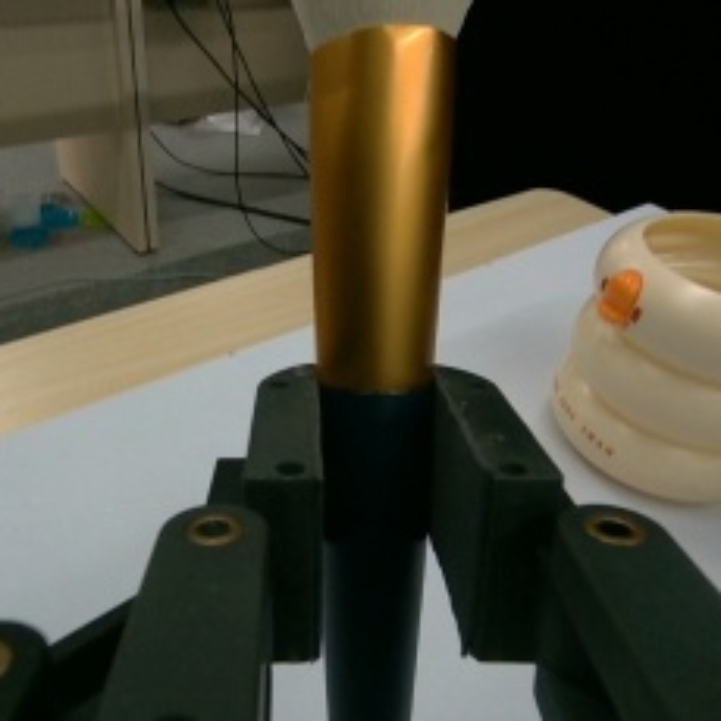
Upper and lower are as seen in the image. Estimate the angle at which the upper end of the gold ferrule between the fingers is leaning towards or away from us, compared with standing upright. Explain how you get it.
Ends: upper [385, 26]; lower [377, 391]
Axis, lower to upper (right, down, forward): [0.01, -0.97, -0.24]
Up: [0.12, -0.80, -0.59]
Result: Away from us by 22 deg
